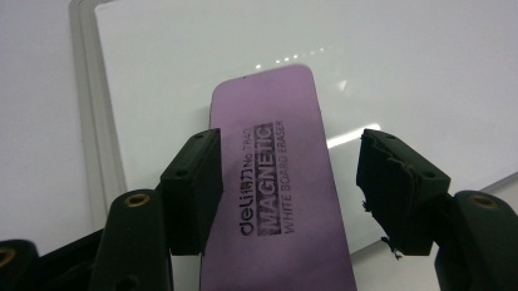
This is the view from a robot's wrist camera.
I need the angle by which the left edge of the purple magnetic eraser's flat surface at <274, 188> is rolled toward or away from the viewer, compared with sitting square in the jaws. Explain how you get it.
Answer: Normal (right, down, forward): (-0.15, -0.52, -0.84)
Line between the fingertips: (1.00, 0.00, -0.03)
Result: 7° away
